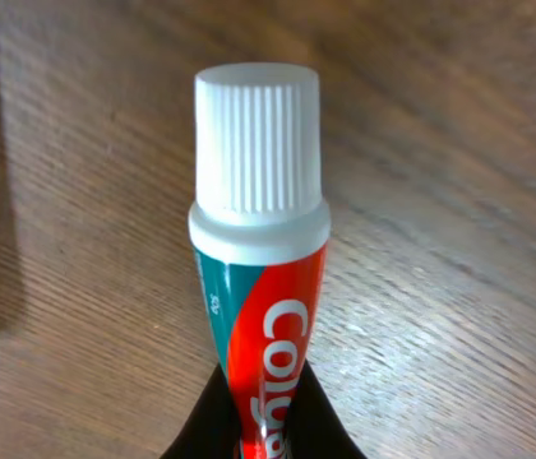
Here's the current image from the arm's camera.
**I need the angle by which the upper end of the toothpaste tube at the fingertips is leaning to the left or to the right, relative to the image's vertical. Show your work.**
Ends: upper column 252, row 63; lower column 266, row 458
Result: 2° left.

